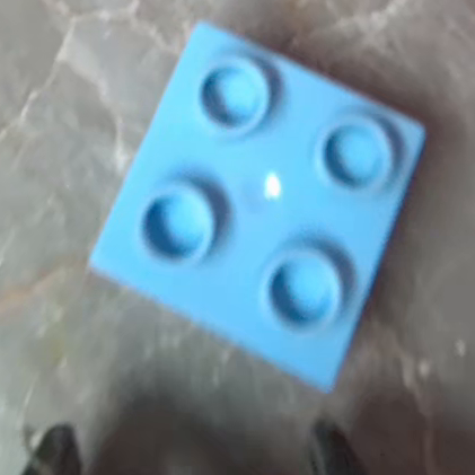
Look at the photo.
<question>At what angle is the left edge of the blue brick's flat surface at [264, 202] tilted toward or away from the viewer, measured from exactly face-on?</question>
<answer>toward the viewer by 5°</answer>
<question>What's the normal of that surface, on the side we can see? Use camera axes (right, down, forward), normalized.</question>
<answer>x=0.06, y=0.00, z=-1.00</answer>
